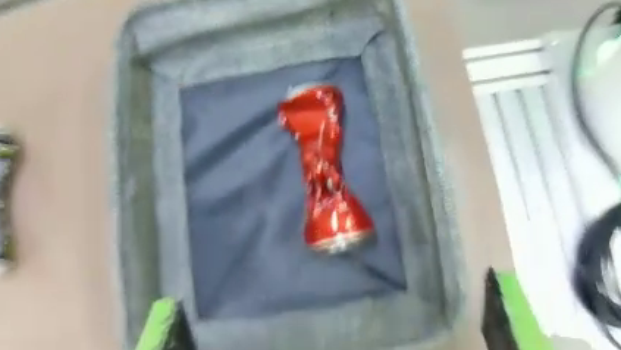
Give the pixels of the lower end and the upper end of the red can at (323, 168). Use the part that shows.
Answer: (340, 250) and (306, 86)
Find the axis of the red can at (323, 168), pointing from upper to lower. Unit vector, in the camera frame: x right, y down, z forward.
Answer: [0.18, 0.93, -0.33]
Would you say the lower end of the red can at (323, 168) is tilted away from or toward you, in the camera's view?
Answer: Toward.
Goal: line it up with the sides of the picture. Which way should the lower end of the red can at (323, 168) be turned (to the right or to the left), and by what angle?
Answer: Turn it left by 11 deg.
